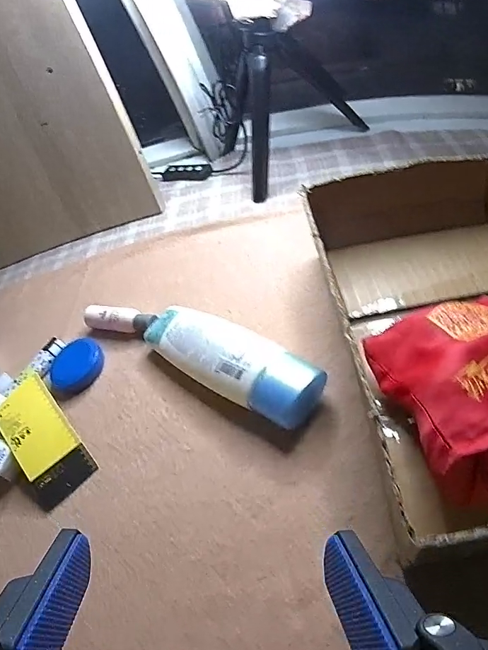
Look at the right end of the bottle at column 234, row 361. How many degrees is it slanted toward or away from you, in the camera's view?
39 degrees toward

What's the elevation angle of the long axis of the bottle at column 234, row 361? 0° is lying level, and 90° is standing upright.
2 degrees

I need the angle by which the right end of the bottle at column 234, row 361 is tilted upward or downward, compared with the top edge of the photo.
28 degrees down

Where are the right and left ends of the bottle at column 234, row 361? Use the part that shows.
column 316, row 406 and column 151, row 319

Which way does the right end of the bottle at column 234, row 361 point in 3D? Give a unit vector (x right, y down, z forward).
(0.72, 0.32, -0.62)

